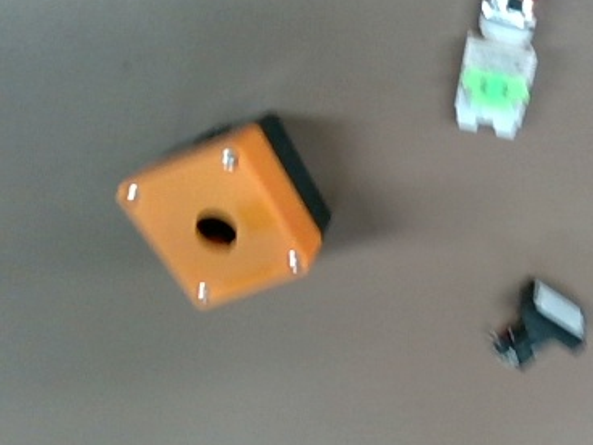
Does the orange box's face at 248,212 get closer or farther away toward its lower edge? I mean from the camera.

farther away

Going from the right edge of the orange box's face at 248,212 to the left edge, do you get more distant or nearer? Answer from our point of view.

more distant

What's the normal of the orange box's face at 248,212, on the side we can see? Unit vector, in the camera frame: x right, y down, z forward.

[-0.24, 0.43, -0.87]

